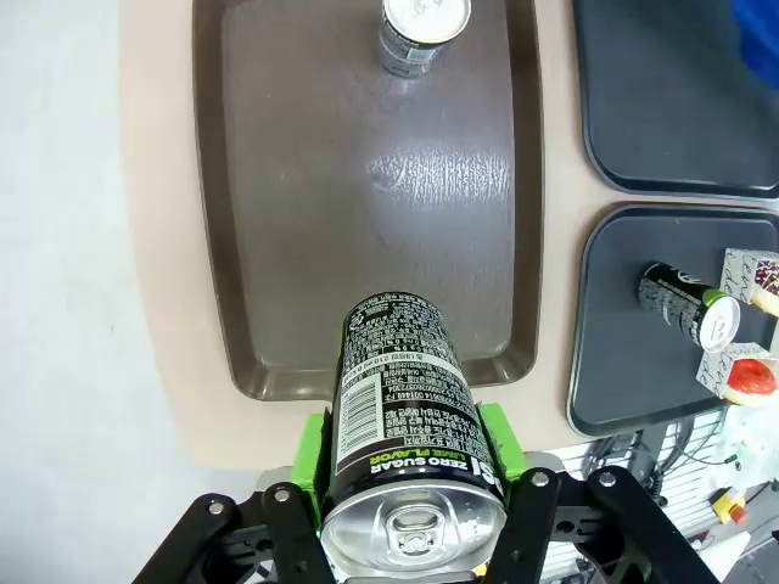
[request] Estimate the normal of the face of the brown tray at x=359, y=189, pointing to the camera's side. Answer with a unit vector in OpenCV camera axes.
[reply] [0.05, 0.30, -0.95]
